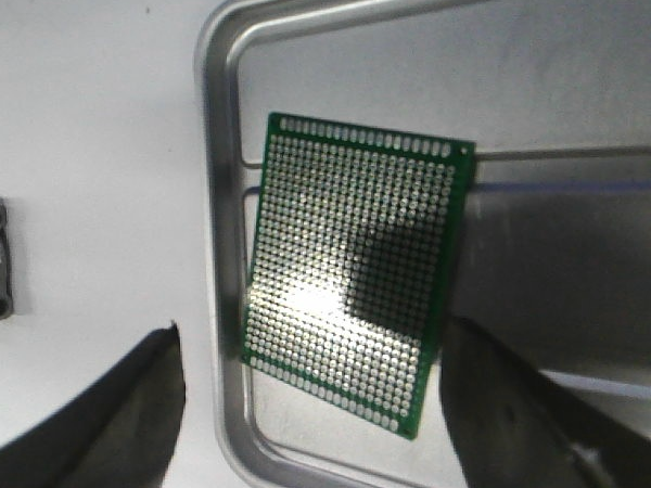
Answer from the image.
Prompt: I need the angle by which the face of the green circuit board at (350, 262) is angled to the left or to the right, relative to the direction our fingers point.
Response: To the left by 32 degrees

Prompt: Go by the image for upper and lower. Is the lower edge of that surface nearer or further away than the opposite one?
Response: Further away

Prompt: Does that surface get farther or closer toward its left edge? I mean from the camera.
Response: Farther

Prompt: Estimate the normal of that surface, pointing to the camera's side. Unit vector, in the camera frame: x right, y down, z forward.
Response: (-0.50, 0.14, -0.86)

